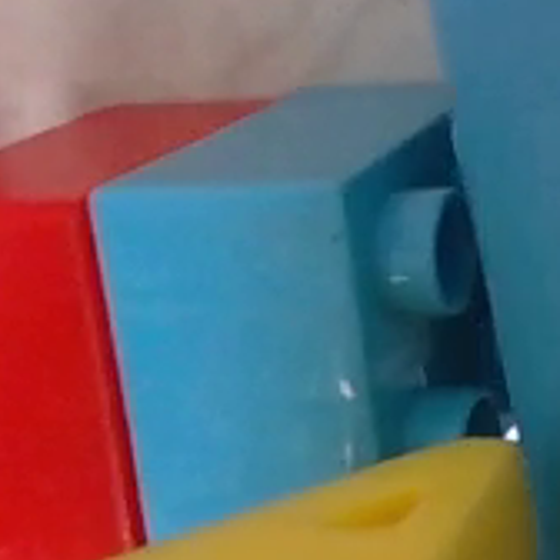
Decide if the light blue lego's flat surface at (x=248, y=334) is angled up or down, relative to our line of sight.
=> Down
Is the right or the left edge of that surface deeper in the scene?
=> Left
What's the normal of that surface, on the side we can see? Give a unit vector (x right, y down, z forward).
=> x=-0.49, y=0.31, z=-0.82
